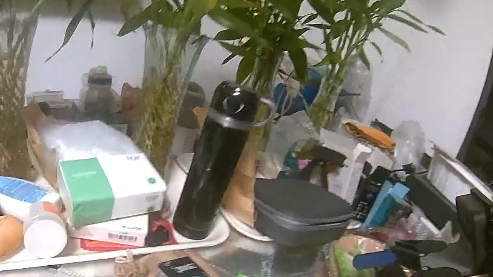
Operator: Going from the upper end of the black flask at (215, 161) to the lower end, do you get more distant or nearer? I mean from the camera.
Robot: More distant.
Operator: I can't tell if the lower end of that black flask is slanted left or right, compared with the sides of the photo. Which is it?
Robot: Left.
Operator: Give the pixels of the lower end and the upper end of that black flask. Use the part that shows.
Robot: (185, 236) and (244, 87)
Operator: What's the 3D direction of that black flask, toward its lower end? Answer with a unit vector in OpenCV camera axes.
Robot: (-0.39, 0.88, 0.26)
